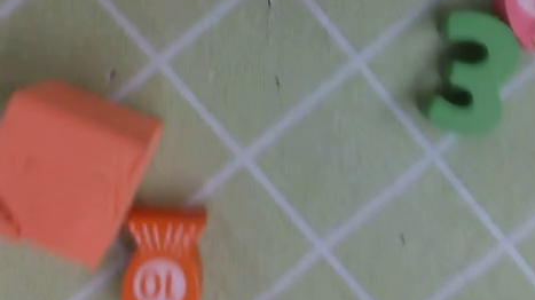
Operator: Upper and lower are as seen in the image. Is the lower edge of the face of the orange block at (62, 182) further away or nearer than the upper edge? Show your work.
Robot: Normal (right, down, forward): [0.02, 0.21, -0.98]
Result: further away
